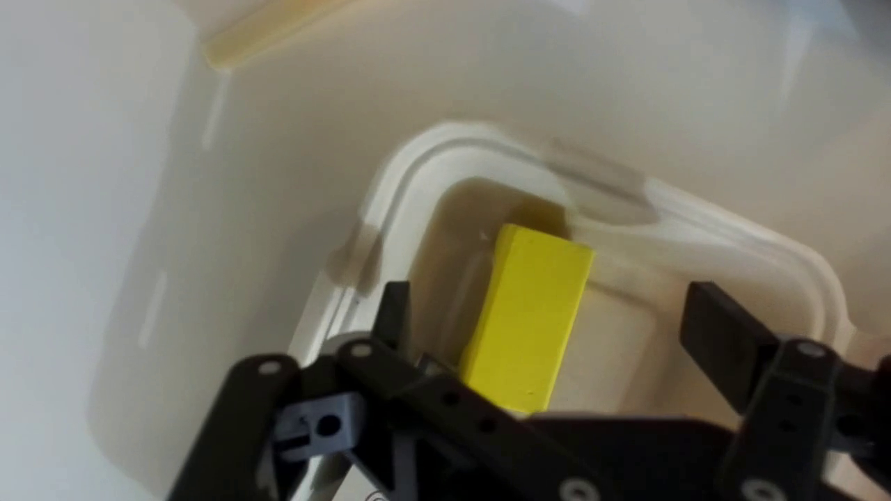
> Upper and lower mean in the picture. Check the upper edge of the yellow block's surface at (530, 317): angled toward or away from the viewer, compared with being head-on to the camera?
Toward.
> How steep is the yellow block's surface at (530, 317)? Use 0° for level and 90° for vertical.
3 degrees.
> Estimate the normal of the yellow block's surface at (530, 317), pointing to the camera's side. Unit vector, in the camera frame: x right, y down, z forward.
x=-0.03, y=0.08, z=-1.00
